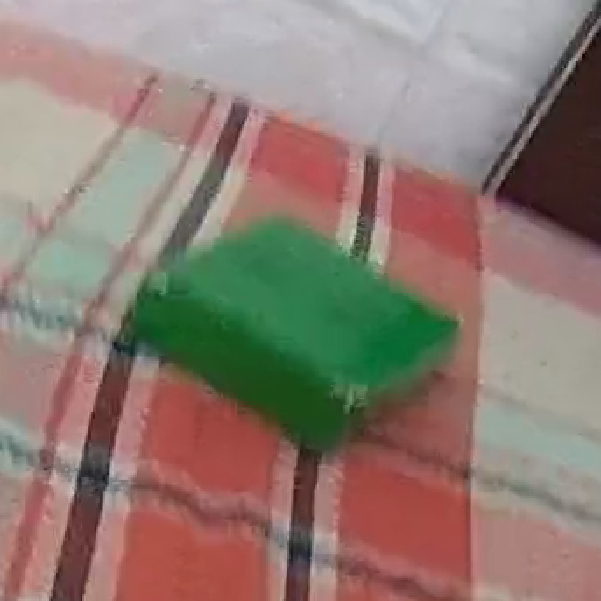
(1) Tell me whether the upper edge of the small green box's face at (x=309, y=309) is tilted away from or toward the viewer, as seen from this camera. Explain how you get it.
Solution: Normal (right, down, forward): (0.37, -0.80, -0.47)
Result: Away.
